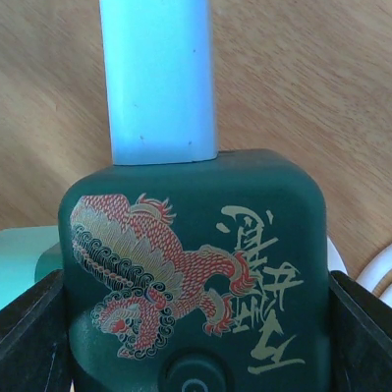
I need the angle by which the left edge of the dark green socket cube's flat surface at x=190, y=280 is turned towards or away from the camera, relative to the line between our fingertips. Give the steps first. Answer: Normal (right, down, forward): x=-0.07, y=0.15, z=-0.99
Line between the fingertips: x=1.00, y=0.00, z=-0.01
Result: 4° away.
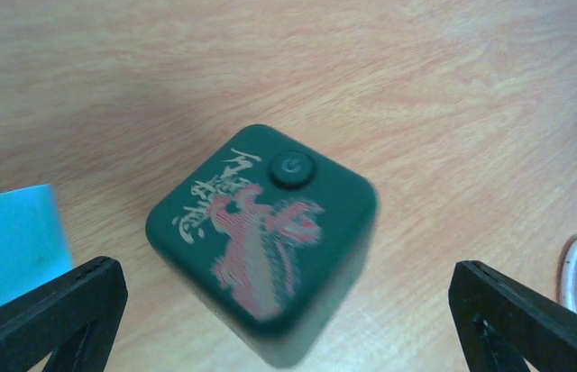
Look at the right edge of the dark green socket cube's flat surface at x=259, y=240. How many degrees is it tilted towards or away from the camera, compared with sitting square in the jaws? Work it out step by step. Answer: Normal (right, down, forward): x=-0.04, y=-0.54, z=-0.84
Line between the fingertips: x=1.00, y=0.01, z=0.00
Result: 3° towards.
